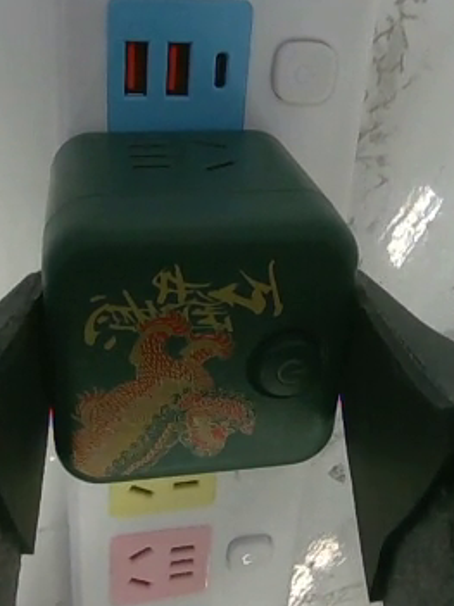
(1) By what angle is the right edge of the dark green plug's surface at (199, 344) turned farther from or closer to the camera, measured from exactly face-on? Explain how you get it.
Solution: Normal (right, down, forward): [0.19, 0.45, -0.87]
Result: Farther from the camera by 10°.
